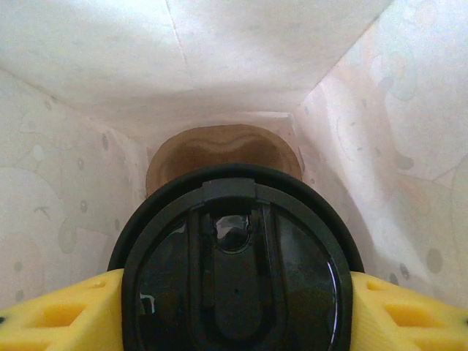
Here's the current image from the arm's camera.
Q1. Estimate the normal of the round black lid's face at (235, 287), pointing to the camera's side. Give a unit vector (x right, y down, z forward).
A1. x=0.03, y=-0.37, z=-0.93

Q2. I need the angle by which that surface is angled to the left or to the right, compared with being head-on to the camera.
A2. Right by 2 degrees

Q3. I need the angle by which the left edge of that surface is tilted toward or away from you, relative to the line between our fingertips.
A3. Toward by 2 degrees

